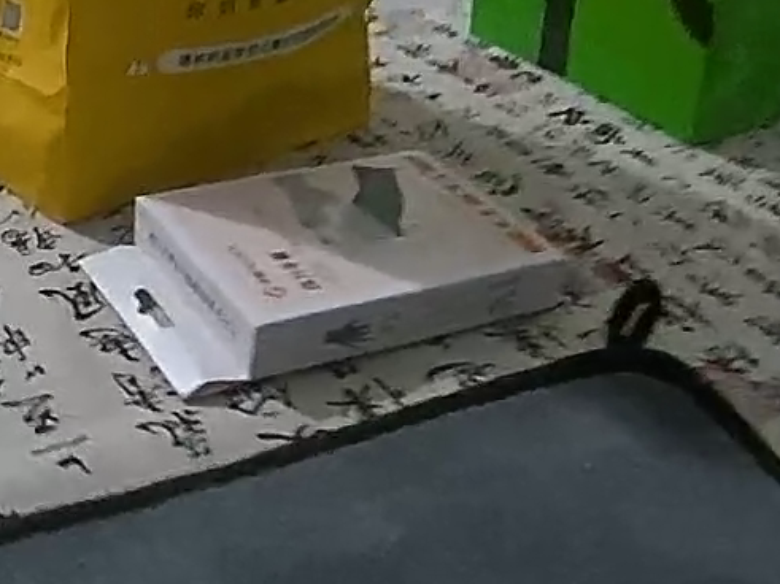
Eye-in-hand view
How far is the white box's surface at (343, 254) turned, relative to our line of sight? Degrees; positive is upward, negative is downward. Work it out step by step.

Normal (right, down, forward): x=0.13, y=-0.85, z=-0.51
Result: 61

